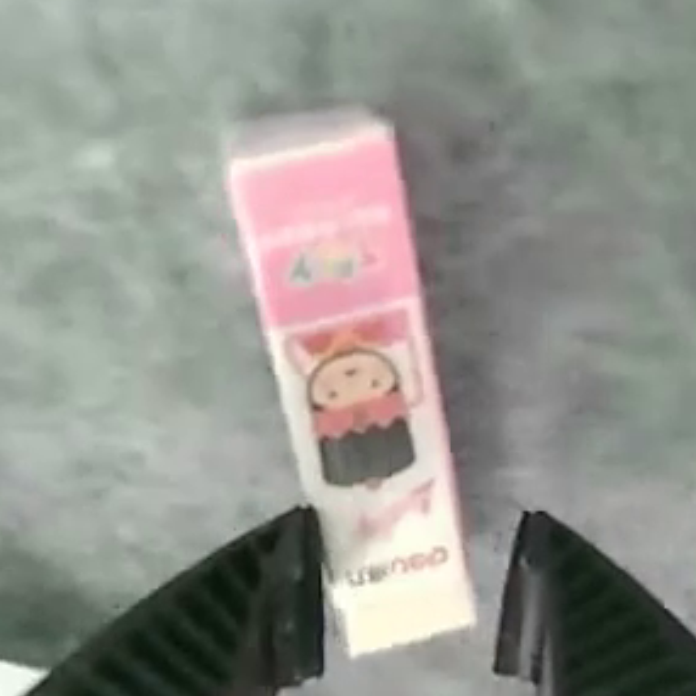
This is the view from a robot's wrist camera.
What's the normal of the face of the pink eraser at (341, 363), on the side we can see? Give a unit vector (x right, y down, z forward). [0.09, 0.42, -0.90]
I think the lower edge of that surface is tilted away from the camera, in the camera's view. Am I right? yes
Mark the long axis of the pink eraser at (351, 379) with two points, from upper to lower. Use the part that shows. (280, 117) and (421, 640)
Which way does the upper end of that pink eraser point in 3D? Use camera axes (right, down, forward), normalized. [-0.23, -0.88, -0.42]
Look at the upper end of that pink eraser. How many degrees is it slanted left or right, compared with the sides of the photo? 15° left
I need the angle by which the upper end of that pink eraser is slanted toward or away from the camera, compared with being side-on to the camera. 28° toward
